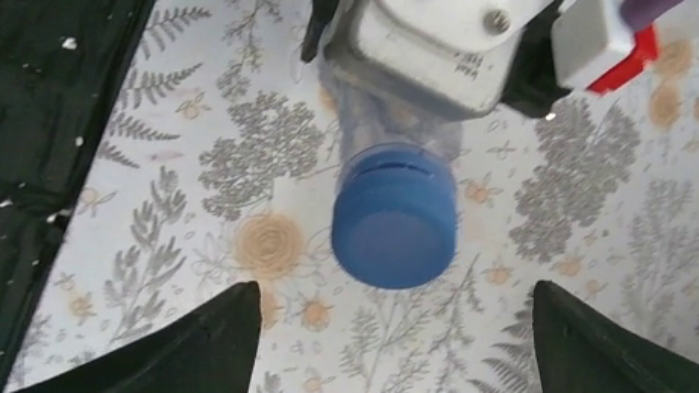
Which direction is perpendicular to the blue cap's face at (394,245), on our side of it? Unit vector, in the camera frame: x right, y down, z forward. (0.00, 0.56, -0.83)
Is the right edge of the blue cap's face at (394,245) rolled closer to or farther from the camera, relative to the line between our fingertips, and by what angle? farther by 4°
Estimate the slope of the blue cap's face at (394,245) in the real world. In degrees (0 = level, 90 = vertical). 31°
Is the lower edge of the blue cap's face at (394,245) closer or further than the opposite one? further
